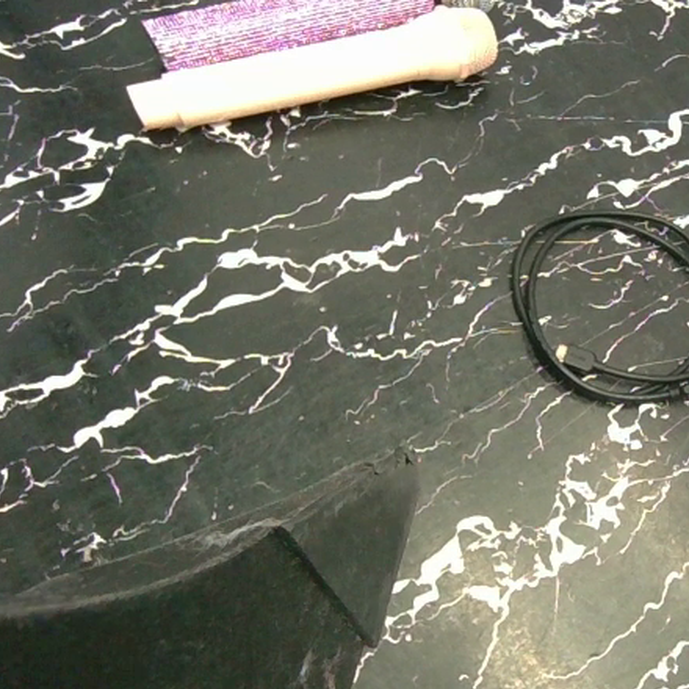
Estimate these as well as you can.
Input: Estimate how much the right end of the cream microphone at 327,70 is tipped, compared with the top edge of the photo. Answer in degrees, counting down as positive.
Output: -11
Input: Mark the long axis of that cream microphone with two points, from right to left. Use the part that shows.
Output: 496,38 and 134,108
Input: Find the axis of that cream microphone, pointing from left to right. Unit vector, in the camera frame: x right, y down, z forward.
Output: (0.93, -0.36, 0.05)
